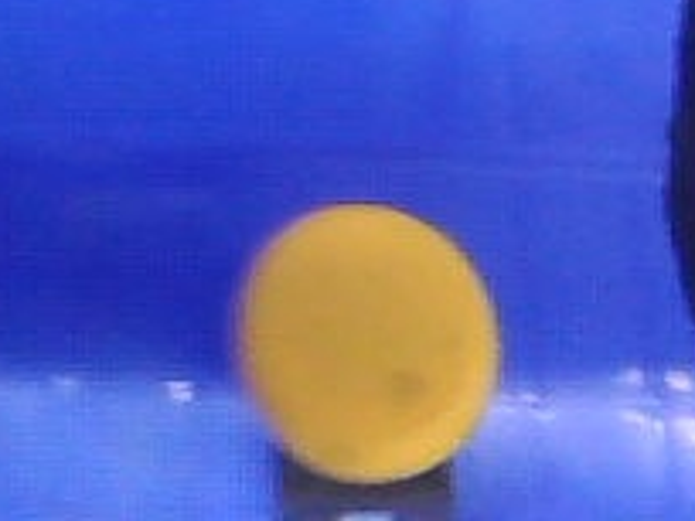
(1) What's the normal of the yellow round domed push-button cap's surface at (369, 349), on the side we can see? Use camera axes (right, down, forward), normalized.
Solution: (0.04, -0.26, -0.96)
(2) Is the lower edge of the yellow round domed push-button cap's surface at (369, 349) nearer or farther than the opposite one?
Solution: Nearer
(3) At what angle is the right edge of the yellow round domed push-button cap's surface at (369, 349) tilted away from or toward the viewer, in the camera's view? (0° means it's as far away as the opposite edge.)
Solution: Away by 3 deg
